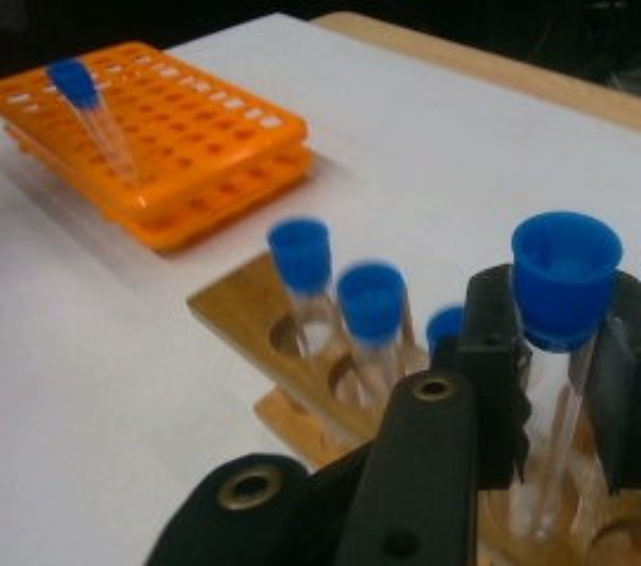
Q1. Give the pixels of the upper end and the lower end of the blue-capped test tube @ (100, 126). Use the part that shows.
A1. (60, 60) and (135, 184)

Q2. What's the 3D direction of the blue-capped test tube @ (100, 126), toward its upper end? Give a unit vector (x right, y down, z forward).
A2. (-0.13, -0.58, -0.81)

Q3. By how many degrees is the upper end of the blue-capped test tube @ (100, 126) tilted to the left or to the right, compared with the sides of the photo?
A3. left by 31°

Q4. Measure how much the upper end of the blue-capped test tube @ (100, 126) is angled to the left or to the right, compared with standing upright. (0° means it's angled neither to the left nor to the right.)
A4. right by 1°

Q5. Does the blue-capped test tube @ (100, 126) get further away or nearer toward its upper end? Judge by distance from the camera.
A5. nearer

